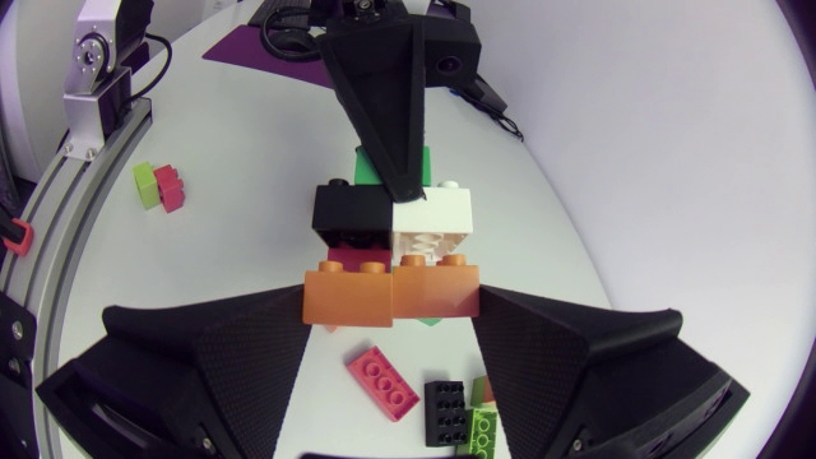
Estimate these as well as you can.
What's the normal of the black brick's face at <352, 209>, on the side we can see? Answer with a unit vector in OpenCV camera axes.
x=0.06, y=-0.26, z=-0.96
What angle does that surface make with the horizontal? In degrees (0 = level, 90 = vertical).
35 deg
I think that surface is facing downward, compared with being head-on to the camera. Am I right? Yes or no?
no
